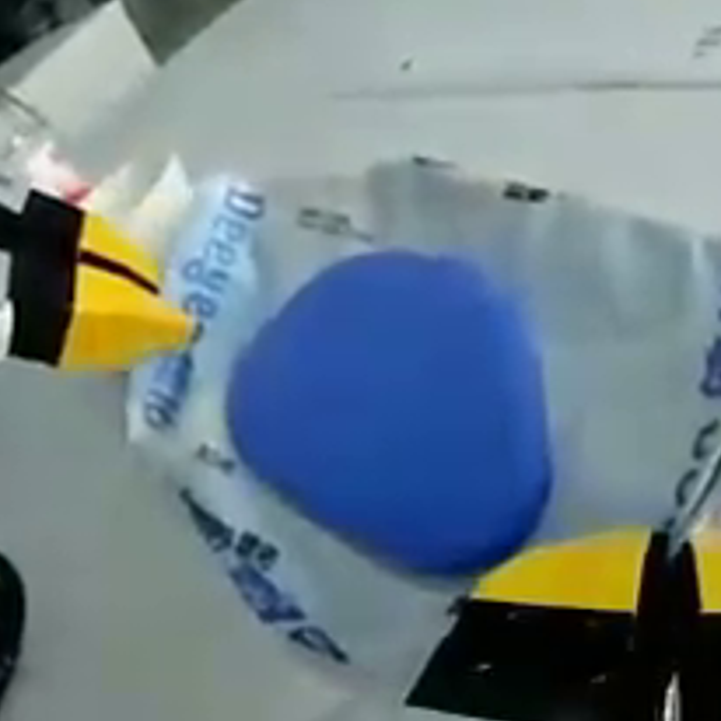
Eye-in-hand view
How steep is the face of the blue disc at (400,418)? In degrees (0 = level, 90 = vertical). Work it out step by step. Normal (right, down, forward): [-0.67, -0.32, -0.67]
Up: [-0.53, -0.60, -0.60]
Result: 18°.
